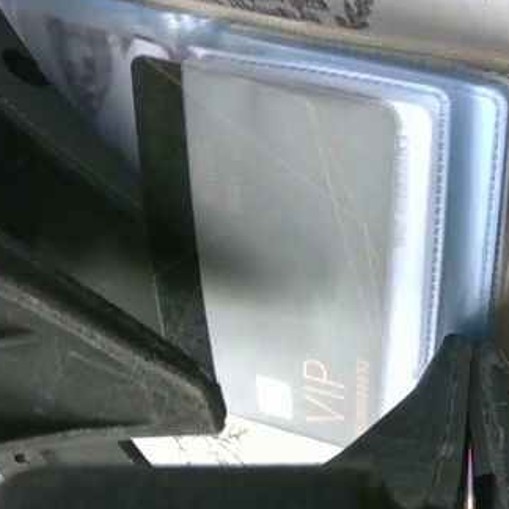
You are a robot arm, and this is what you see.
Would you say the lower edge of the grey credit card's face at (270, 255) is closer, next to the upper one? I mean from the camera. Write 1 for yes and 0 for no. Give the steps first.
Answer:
Normal (right, down, forward): x=-0.53, y=0.38, z=-0.76
Result: 0
